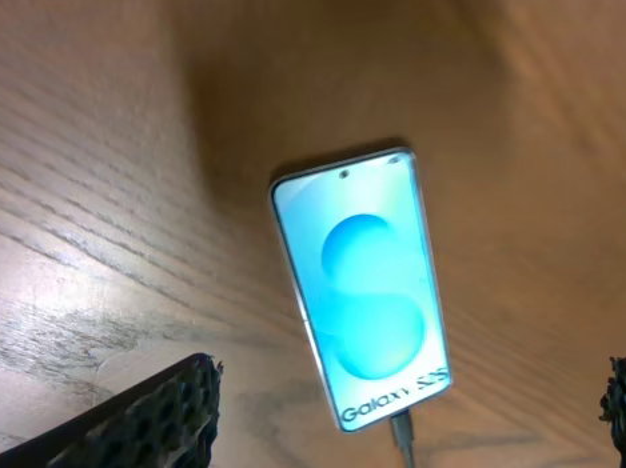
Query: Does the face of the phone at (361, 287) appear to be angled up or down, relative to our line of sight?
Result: down
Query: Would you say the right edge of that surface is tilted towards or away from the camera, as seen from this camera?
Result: away from the camera
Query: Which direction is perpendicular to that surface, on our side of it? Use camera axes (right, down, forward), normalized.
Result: x=0.20, y=0.23, z=-0.95
